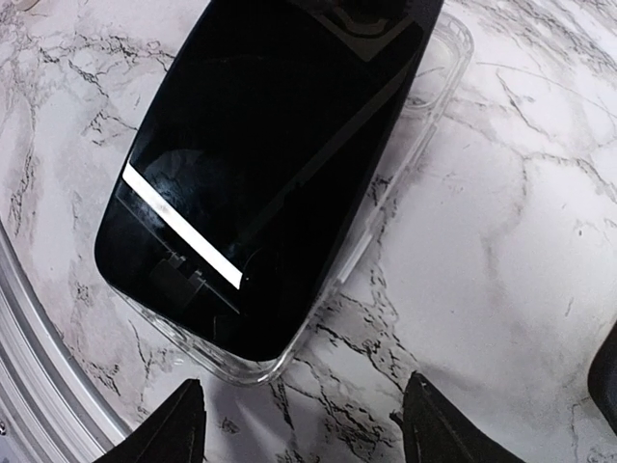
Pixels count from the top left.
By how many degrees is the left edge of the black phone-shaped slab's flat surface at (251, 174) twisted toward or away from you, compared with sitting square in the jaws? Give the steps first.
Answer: Normal (right, down, forward): [-0.03, 0.03, -1.00]
Line between the fingertips: [1.00, -0.01, 0.02]
Result: Away from me by 3 degrees
